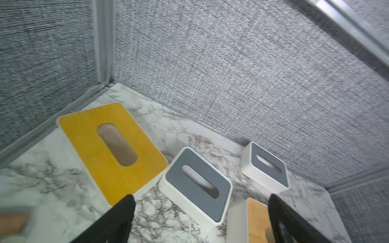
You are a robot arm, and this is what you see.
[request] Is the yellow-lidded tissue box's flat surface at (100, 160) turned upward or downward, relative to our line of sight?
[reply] up
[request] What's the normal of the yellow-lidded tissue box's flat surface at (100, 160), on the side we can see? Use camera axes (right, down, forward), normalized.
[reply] (0.41, -0.59, -0.70)
